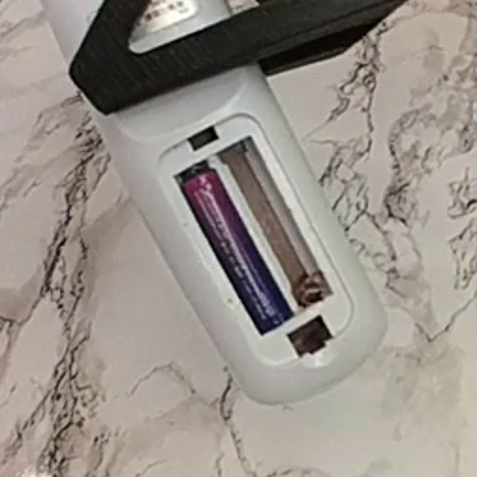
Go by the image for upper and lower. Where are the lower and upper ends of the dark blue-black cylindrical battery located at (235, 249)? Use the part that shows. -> (278, 327) and (193, 170)
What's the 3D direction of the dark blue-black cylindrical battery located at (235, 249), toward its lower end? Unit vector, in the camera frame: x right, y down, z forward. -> x=0.48, y=0.88, z=0.06
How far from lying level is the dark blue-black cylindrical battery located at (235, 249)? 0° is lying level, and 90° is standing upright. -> 34 deg
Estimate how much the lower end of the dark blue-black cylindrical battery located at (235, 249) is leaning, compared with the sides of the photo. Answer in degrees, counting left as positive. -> -28
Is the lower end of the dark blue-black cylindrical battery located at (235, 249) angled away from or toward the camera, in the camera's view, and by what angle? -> Away by 4 deg
